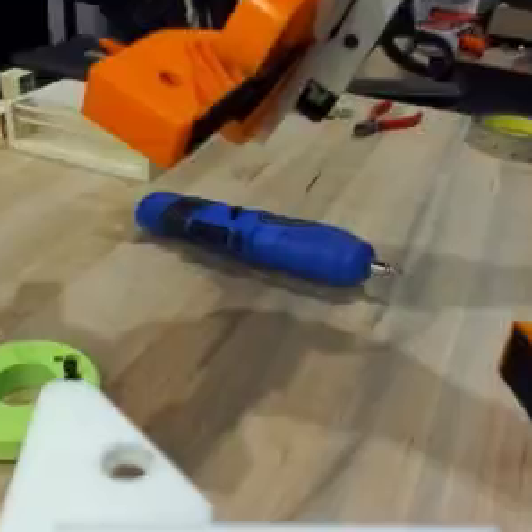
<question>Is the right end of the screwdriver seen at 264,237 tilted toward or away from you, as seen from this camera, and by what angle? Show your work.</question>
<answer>Ends: right 393,272; left 138,204
Axis, left to right (right, down, forward): [0.91, 0.26, -0.33]
Result: 21 degrees toward me</answer>
